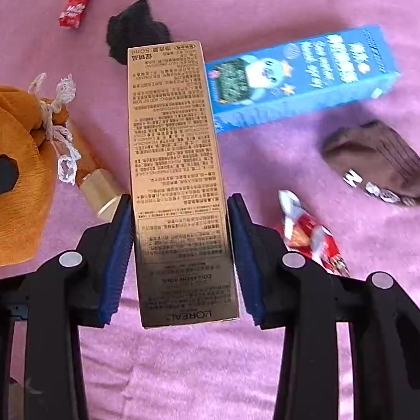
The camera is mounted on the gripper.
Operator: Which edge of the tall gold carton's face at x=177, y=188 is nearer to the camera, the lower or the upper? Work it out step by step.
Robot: Normal (right, down, forward): (0.01, -0.14, -0.99)
Result: lower
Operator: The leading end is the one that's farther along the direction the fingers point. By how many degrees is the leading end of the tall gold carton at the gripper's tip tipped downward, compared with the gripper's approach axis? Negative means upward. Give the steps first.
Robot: Ends: upper x=162, y=43; lower x=191, y=325
Axis, lower to upper (right, down, forward): (-0.13, -0.98, 0.14)
Fingers: (-0.09, -0.51, 0.86)
Result: -51
